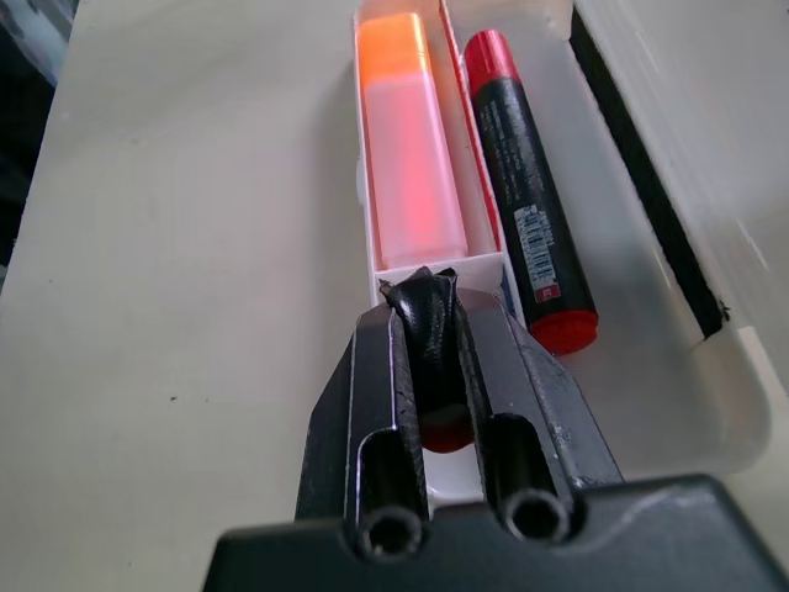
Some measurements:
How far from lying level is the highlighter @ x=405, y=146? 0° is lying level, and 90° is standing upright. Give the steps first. Ends: upper x=390, y=11; lower x=418, y=265
Axis, lower to upper (right, down, forward): [-0.07, -0.90, 0.44]
Up: [-0.11, -0.47, -0.87]
Result: 3 deg
